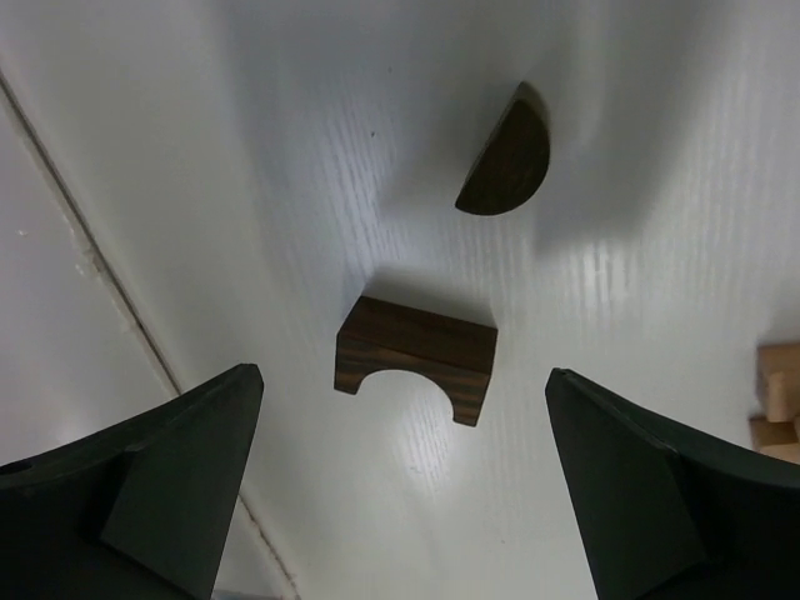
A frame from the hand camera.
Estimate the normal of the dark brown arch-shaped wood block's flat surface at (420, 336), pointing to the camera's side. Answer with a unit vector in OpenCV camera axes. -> [0.08, -0.78, -0.61]
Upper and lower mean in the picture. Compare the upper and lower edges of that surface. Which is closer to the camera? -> Lower
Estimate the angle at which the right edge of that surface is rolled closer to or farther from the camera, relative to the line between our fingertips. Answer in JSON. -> {"direction": "farther", "degrees": 5}
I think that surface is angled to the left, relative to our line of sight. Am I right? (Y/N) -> N
